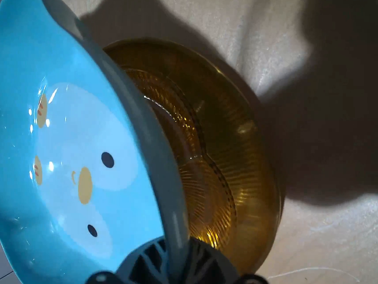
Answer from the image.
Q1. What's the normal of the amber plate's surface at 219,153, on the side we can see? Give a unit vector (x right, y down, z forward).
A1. x=-0.49, y=0.19, z=-0.85

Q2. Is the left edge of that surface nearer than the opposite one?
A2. no

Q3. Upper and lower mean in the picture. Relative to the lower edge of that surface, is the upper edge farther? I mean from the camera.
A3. no

